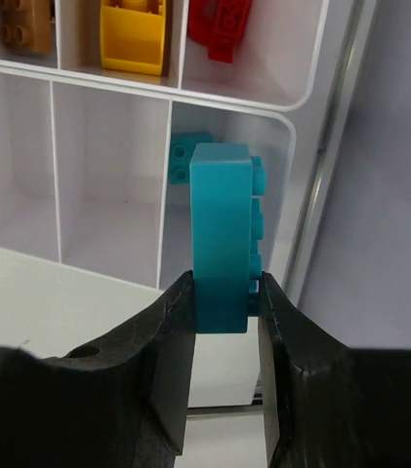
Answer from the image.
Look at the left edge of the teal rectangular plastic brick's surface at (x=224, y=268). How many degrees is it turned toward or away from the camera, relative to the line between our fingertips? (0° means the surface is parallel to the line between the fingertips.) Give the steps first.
Normal (right, down, forward): [-0.09, 0.38, -0.92]
Line between the fingertips: [0.99, 0.00, -0.10]
Result: 0°
